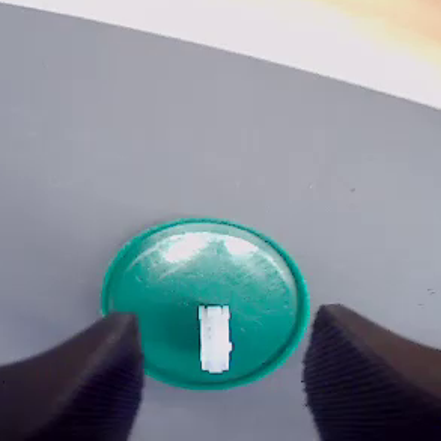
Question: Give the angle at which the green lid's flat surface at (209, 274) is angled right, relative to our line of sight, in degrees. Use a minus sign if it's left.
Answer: -2

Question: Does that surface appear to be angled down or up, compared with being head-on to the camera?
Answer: down

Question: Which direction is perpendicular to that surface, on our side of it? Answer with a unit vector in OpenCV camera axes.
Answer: (-0.01, 0.09, -1.00)

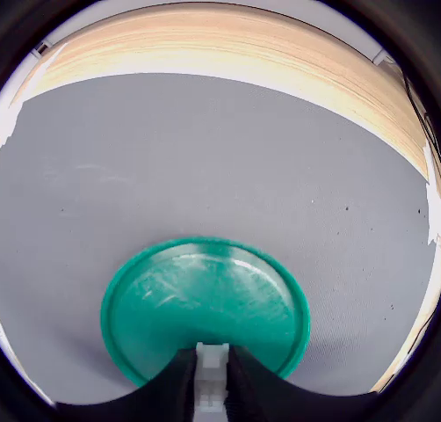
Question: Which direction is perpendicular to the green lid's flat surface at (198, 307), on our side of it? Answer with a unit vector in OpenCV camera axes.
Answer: (-0.01, -0.05, -1.00)

